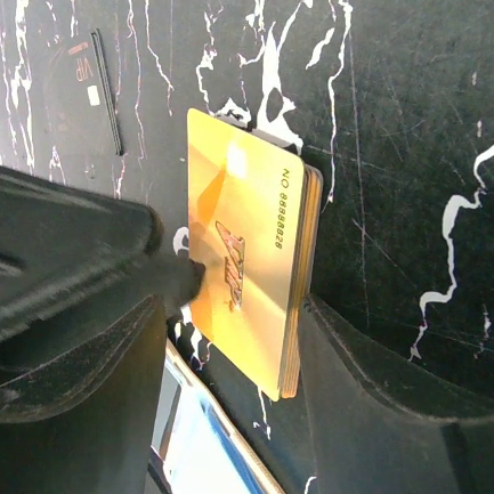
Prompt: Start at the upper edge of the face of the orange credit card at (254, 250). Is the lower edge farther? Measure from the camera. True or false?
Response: true

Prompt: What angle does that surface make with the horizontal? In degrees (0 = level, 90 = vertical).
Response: 1 degree

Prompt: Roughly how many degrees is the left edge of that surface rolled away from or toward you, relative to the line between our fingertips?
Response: 53 degrees away

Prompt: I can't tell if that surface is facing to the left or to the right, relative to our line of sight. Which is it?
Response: left

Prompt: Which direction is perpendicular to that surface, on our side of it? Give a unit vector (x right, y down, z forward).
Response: x=-0.78, y=0.29, z=-0.56

